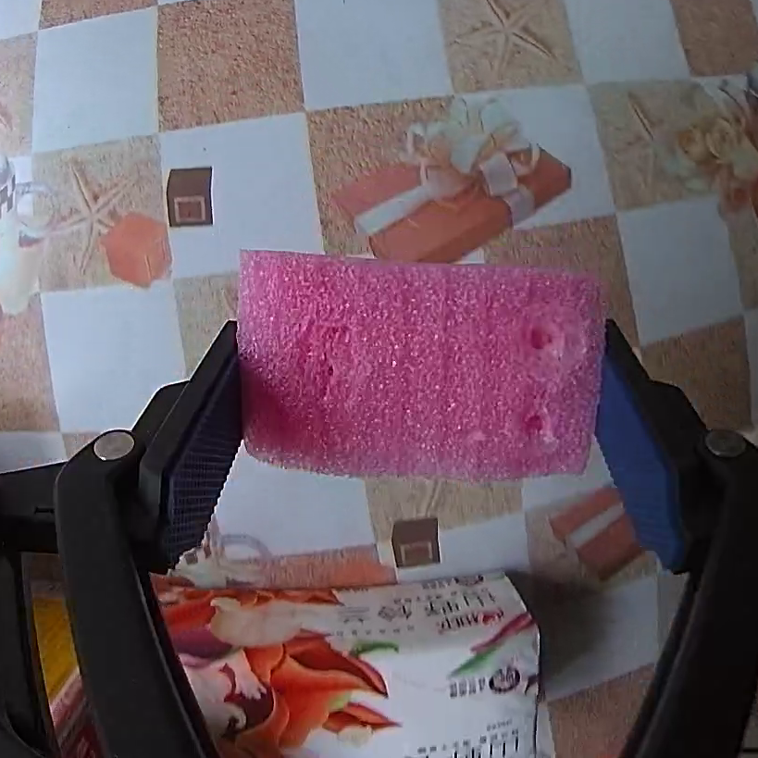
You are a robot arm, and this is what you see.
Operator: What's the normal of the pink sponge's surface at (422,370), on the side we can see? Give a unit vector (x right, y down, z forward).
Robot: x=-0.05, y=0.23, z=-0.97
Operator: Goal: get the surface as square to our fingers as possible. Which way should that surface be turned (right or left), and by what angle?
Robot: turn it 1 degree left
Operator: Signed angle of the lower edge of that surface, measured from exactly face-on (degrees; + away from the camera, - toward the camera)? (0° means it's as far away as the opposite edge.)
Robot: 12
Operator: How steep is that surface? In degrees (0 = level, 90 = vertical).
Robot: 8 degrees
